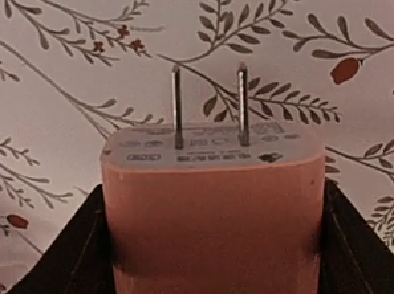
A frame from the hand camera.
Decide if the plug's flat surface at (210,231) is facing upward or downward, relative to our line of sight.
Downward

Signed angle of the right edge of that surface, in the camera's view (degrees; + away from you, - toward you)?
1

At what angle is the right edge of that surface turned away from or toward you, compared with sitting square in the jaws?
1 degree away from me

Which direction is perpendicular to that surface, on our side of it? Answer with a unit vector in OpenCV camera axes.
[-0.01, 0.41, -0.91]

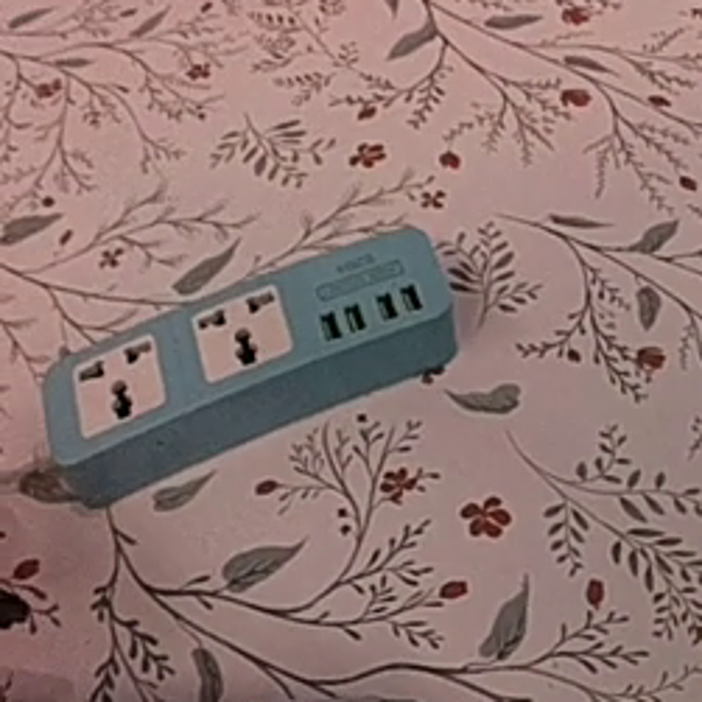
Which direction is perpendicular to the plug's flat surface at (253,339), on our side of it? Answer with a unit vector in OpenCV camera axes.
[-0.14, -0.60, -0.79]

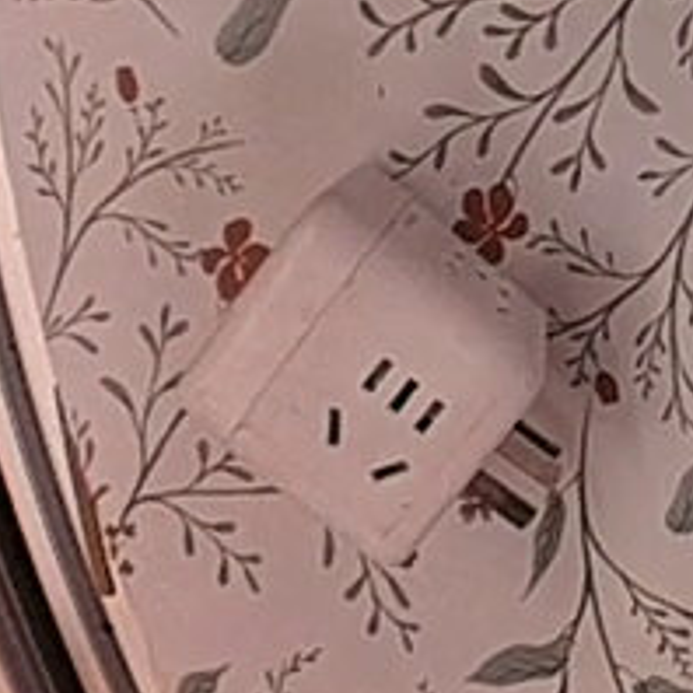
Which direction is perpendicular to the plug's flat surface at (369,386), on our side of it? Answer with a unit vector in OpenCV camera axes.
[-0.16, 0.24, -0.96]

